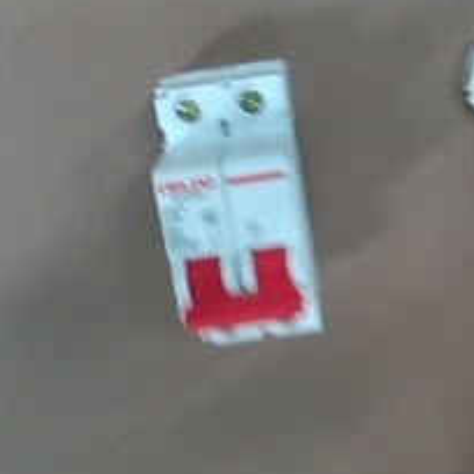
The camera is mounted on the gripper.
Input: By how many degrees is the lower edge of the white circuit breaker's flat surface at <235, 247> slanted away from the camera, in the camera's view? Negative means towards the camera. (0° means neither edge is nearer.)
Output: 13
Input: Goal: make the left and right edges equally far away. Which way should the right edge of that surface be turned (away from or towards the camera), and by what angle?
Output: turn it 4 degrees away from the camera
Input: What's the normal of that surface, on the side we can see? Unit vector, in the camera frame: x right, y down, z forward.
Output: x=-0.07, y=0.22, z=-0.97
